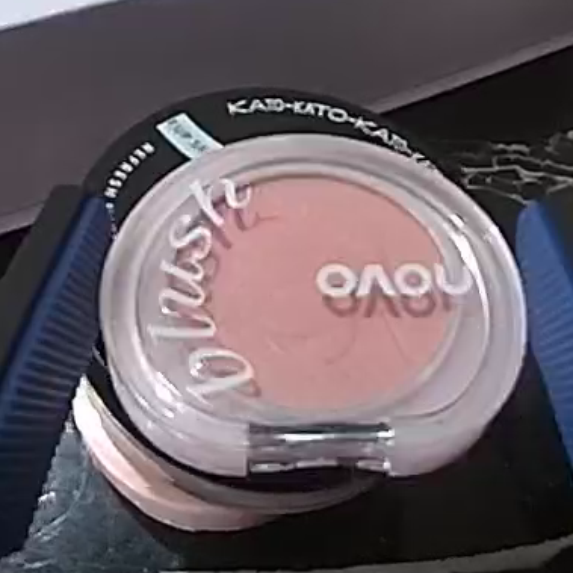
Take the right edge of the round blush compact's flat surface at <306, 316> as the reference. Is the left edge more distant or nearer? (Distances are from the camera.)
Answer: Nearer.
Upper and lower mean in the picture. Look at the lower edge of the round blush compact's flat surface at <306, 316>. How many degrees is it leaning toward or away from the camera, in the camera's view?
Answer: 24 deg toward.
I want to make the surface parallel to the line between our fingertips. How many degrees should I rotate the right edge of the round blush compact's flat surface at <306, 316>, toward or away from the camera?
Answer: Turn it 7 deg toward the camera.
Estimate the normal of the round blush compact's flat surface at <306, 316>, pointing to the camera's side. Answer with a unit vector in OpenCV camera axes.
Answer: [0.12, -0.44, -0.89]
